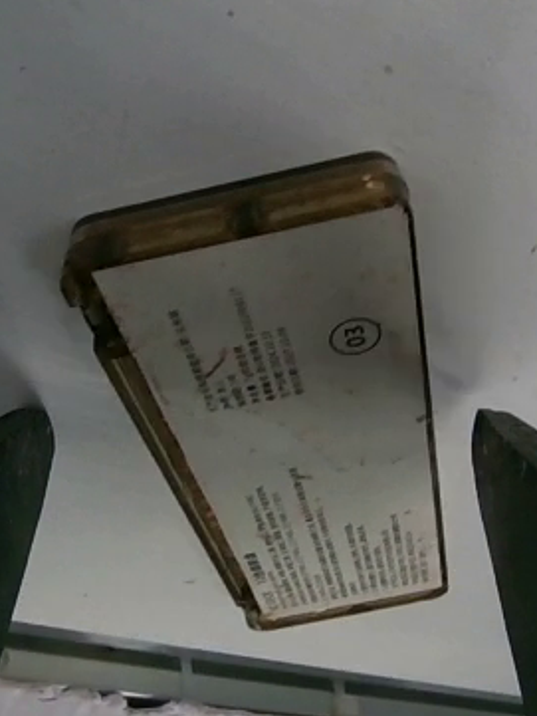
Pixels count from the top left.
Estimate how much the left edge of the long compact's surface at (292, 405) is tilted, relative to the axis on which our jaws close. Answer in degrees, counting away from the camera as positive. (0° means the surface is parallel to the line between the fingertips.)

-7

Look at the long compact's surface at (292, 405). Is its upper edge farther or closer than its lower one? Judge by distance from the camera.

Closer.

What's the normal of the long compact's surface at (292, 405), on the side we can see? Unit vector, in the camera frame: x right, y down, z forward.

x=0.11, y=0.73, z=-0.67

